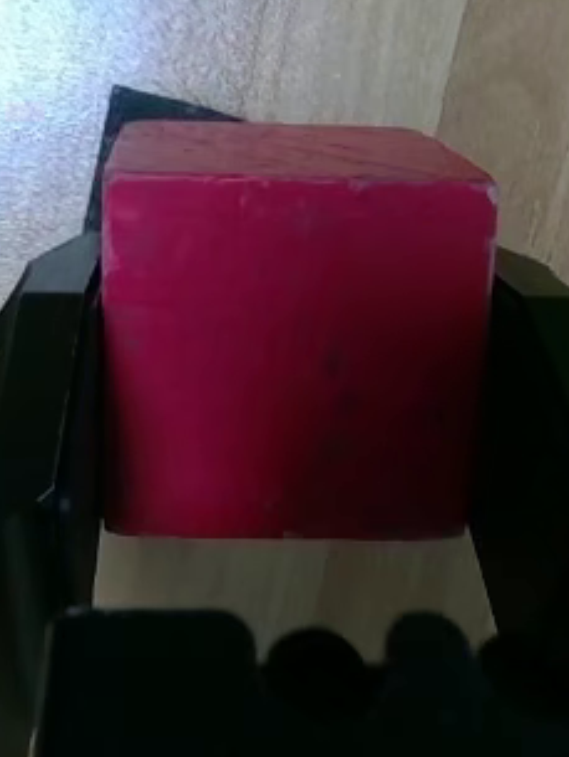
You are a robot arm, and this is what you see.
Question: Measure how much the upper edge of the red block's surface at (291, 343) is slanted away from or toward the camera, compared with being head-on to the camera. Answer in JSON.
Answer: {"direction": "toward", "degrees": 19}

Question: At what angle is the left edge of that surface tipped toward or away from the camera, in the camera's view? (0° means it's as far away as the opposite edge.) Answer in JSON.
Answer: {"direction": "toward", "degrees": 4}

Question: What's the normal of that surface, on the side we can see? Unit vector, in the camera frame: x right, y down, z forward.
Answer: (0.07, 0.35, -0.93)

